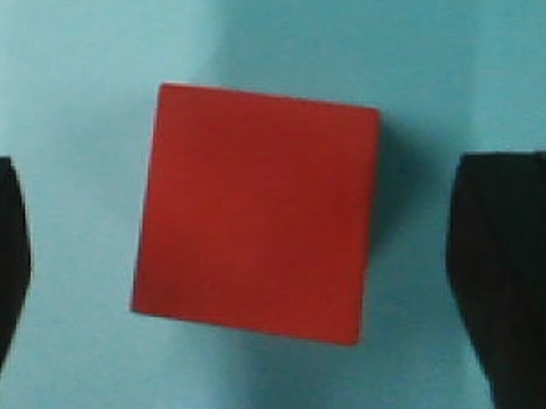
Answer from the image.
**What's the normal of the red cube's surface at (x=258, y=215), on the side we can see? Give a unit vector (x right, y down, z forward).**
(-0.04, 0.08, -1.00)

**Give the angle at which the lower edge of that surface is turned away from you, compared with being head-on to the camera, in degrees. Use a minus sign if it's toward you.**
5

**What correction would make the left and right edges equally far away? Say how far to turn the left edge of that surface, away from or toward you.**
turn it toward me by 3 deg

